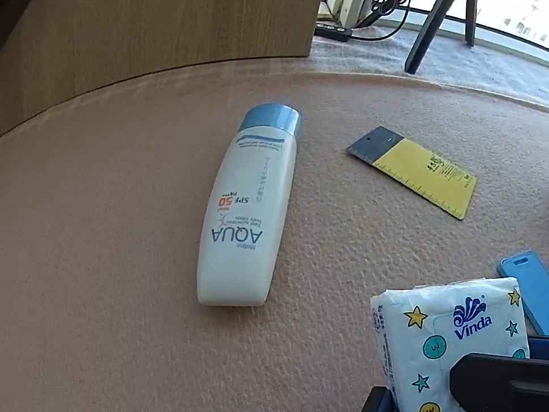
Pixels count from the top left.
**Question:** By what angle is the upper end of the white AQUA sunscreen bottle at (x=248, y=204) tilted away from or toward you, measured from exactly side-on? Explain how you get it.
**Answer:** Ends: upper (x=277, y=103); lower (x=231, y=307)
Axis, lower to upper (right, down, forward): [0.12, -0.80, 0.59]
Result: 40 degrees away

